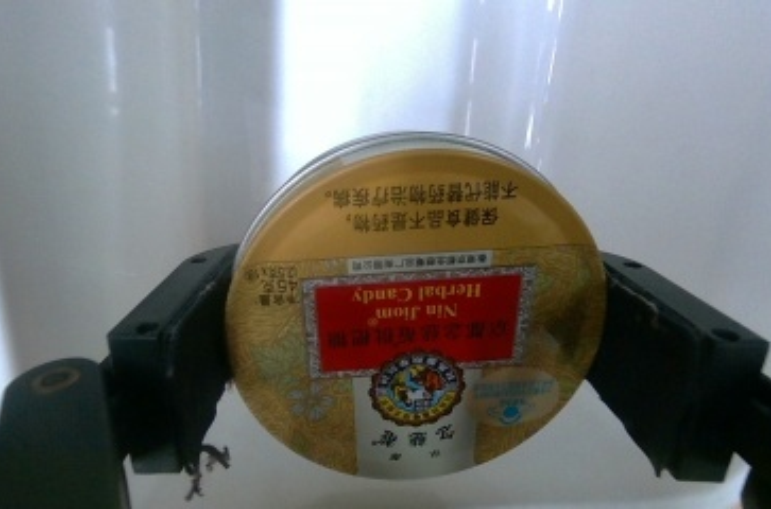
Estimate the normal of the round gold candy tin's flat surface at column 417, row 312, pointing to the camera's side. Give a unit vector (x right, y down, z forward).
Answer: [0.10, 0.34, -0.93]
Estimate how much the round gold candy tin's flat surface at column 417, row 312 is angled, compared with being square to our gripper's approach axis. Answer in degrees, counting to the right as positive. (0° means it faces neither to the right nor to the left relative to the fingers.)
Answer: 3
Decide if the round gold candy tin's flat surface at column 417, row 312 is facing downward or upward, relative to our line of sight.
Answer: down
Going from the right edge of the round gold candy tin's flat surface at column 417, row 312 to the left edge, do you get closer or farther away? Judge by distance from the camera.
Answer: closer
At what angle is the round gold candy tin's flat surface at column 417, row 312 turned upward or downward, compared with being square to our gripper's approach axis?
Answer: 2° down
